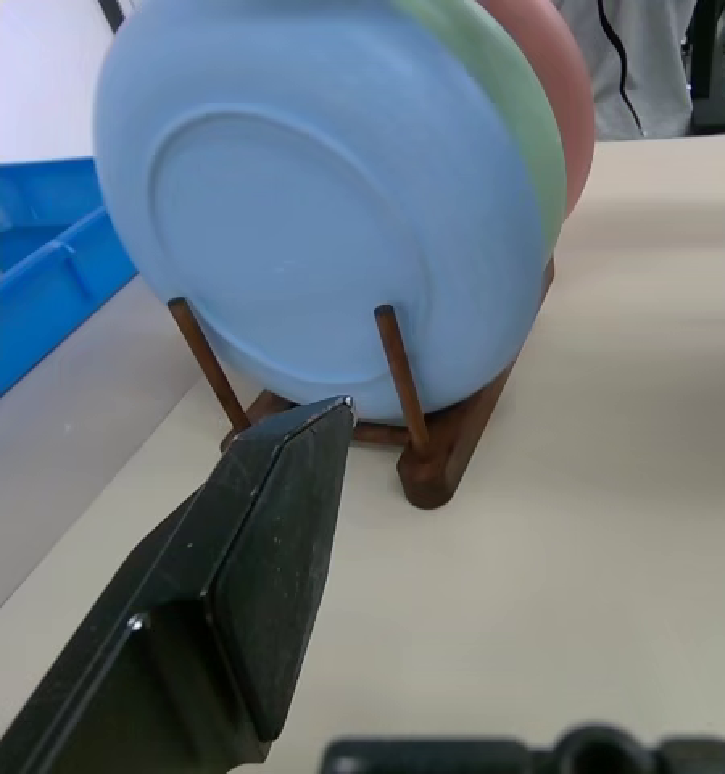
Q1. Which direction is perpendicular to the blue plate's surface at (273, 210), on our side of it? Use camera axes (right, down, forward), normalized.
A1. (-0.40, 0.63, -0.67)

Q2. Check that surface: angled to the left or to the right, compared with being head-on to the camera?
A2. Left.

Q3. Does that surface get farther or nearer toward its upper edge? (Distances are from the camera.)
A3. Nearer.

